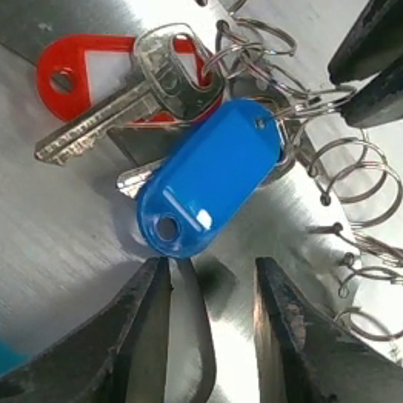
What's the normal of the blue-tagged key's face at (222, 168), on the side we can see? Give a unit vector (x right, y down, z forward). (0.41, -0.13, -0.90)
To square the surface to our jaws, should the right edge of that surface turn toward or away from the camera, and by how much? turn it 26° toward the camera
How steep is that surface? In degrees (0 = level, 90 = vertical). 1°
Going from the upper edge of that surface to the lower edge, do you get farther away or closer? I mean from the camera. closer
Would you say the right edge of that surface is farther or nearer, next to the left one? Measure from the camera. farther
